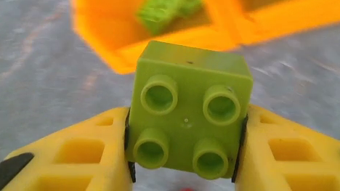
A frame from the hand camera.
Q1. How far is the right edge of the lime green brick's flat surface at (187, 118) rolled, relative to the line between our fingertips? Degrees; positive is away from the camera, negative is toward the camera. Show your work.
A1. Normal (right, down, forward): [-0.11, 0.37, -0.92]
Line between the fingertips: [1.00, 0.01, -0.06]
Result: -3

